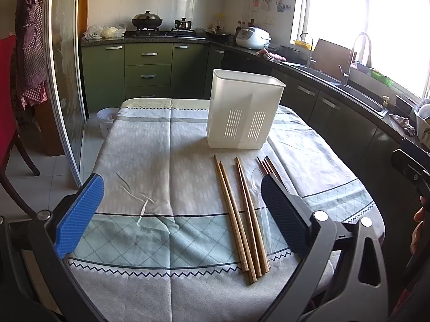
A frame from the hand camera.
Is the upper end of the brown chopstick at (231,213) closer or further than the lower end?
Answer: Further.
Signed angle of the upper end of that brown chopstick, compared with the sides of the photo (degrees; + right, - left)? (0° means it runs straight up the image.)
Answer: -15
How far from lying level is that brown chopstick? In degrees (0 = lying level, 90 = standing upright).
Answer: 1 degree.
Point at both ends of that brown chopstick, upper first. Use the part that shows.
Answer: (214,155) and (246,271)
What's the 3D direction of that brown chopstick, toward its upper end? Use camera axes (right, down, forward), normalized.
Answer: (-0.20, -0.66, 0.72)
